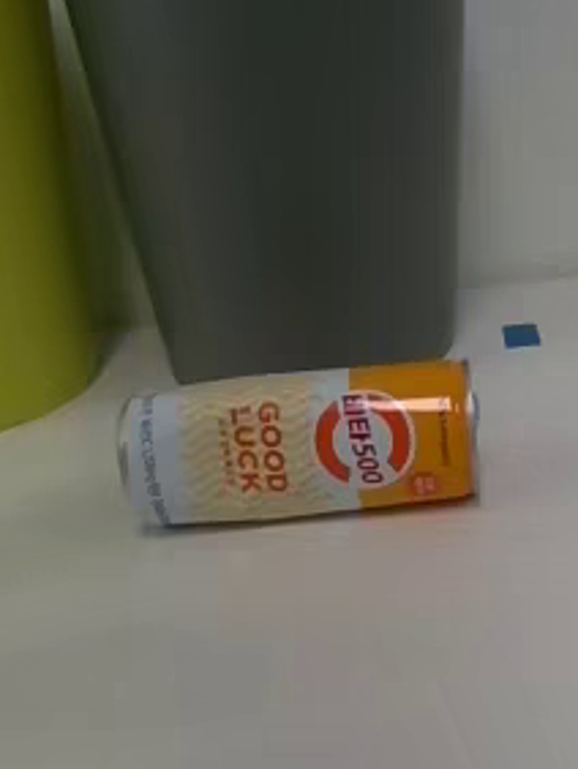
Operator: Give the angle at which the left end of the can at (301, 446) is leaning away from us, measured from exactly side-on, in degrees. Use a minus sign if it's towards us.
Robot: 9
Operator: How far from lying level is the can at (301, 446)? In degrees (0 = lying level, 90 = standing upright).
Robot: 3°.
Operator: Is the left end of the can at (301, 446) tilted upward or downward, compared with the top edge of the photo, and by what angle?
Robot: 8° downward.
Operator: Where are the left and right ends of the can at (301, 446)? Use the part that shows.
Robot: (121, 473) and (478, 421)
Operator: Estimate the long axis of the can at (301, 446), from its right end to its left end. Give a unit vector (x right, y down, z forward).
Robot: [-0.98, 0.15, 0.15]
